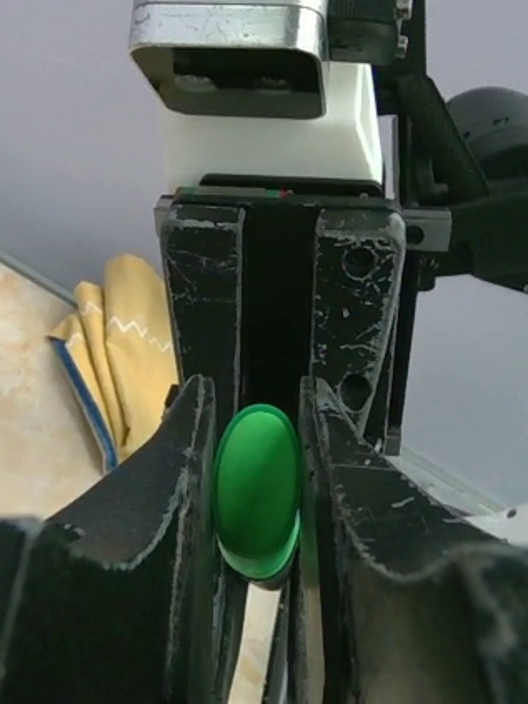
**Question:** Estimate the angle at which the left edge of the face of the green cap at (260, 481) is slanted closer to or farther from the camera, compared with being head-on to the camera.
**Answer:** closer by 7°

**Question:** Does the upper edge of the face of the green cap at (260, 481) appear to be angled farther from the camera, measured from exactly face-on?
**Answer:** yes

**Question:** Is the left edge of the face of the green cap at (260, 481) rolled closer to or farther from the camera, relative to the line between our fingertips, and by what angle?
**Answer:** closer by 7°

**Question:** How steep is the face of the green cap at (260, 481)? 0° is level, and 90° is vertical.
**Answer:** 34°

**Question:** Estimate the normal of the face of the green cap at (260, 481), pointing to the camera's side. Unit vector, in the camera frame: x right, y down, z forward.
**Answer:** [0.12, -0.45, -0.88]

